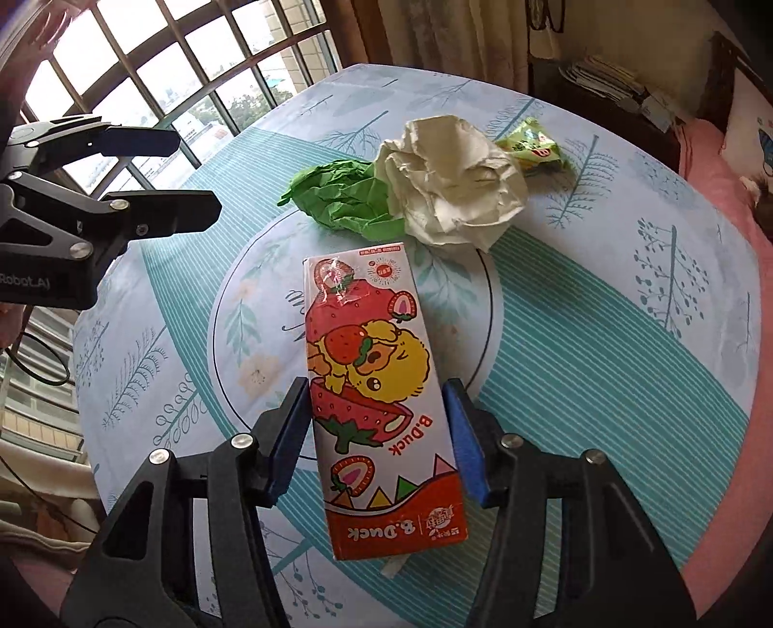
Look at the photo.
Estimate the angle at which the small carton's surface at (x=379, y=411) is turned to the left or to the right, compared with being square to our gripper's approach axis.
left by 6 degrees

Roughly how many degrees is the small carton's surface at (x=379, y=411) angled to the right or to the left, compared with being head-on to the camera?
left by 4 degrees

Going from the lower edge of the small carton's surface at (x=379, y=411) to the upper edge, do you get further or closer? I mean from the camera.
further

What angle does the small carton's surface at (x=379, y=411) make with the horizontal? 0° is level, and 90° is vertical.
8 degrees

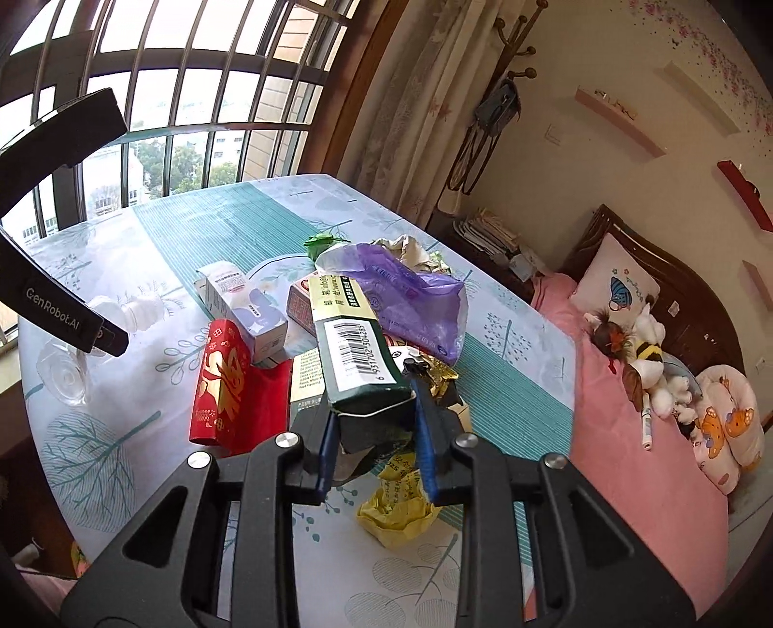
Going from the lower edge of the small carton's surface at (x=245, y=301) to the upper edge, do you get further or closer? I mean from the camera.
further

